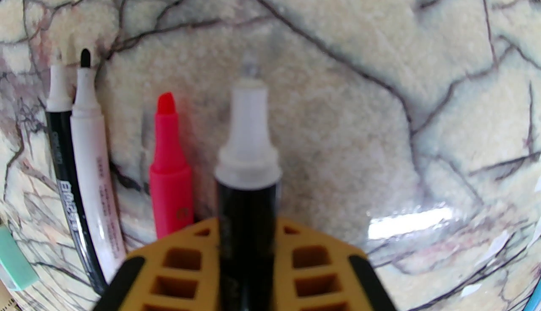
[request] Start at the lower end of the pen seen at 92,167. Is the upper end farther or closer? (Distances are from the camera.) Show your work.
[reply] Ends: upper 84,48; lower 120,281
Axis, lower to upper (right, down, forward): [-0.01, -0.96, -0.27]
Result: Closer
